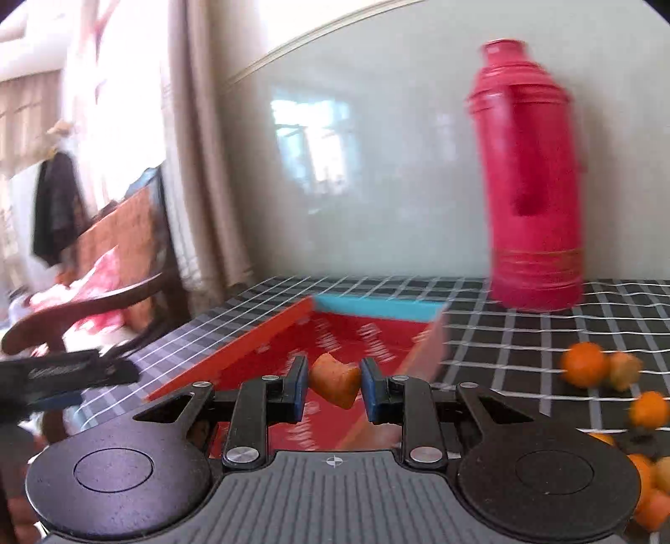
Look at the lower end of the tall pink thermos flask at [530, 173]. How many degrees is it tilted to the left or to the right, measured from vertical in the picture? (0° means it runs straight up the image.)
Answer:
7 degrees to the right.
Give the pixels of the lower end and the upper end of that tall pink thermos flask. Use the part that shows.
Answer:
[533, 310] and [499, 40]
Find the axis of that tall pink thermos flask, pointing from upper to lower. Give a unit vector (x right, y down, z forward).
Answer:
[0.20, 0.94, 0.28]
